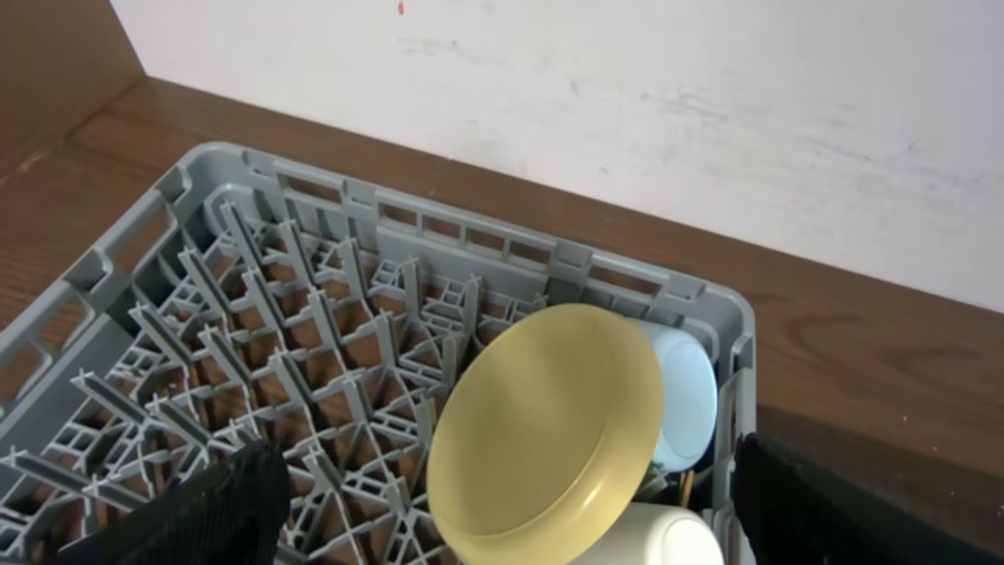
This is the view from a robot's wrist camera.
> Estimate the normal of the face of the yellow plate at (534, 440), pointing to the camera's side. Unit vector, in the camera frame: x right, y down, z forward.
[-0.65, -0.59, -0.48]
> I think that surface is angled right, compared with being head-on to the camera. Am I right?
No.
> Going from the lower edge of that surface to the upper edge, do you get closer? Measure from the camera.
No.
